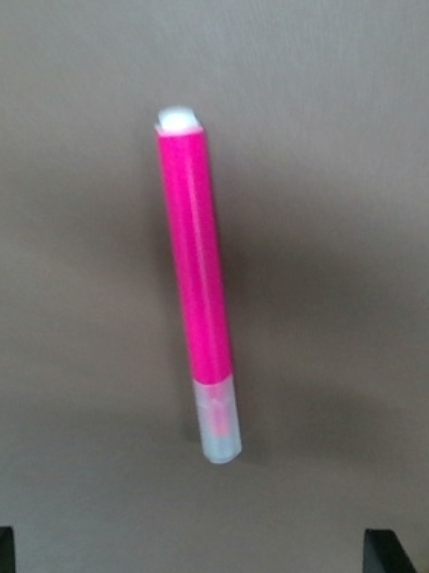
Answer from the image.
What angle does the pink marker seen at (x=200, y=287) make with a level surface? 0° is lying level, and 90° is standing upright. 1°
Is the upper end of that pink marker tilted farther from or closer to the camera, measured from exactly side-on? Closer
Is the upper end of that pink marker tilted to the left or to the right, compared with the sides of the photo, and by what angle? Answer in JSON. {"direction": "left", "degrees": 7}
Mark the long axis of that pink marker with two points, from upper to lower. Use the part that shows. (x=179, y=106) and (x=221, y=462)
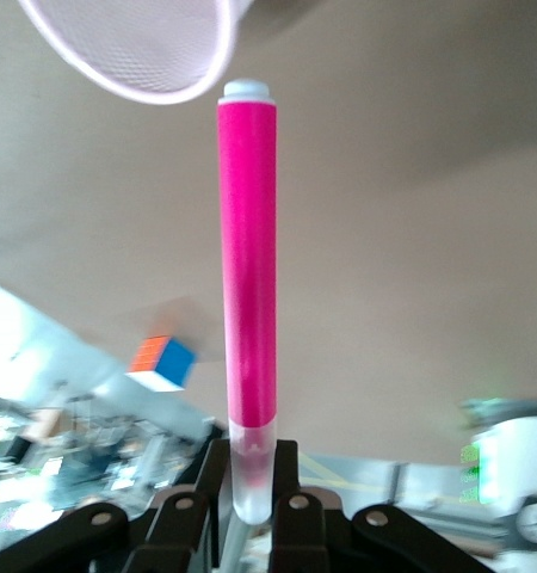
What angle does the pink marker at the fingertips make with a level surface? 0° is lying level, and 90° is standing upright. 29°
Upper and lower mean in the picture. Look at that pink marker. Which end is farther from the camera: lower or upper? Lower
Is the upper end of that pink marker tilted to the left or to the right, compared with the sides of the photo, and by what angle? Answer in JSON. {"direction": "left", "degrees": 1}
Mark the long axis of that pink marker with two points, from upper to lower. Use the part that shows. (x=246, y=80) and (x=255, y=523)
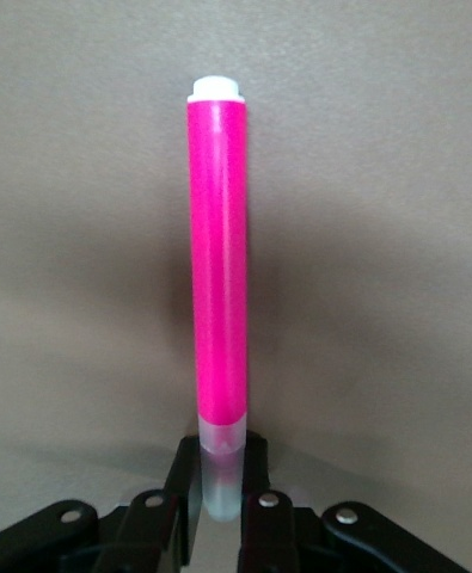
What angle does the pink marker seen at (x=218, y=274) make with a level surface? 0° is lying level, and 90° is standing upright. 1°
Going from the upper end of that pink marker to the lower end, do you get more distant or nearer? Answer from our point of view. More distant
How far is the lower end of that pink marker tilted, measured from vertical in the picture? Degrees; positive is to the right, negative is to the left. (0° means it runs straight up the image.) 0
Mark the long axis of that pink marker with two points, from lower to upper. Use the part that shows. (x=219, y=466) and (x=217, y=76)
